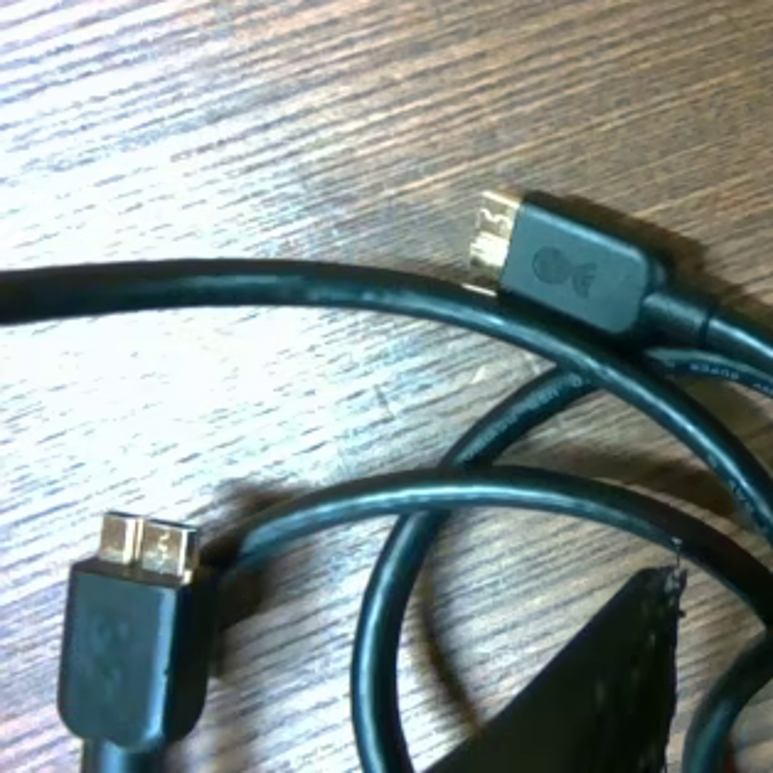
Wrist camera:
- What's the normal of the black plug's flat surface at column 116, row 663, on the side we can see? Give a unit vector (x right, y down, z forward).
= x=-0.44, y=0.13, z=-0.89
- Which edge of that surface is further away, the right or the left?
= Left.
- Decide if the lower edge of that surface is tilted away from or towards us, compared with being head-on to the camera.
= Away.
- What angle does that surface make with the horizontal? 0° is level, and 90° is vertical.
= 7°.
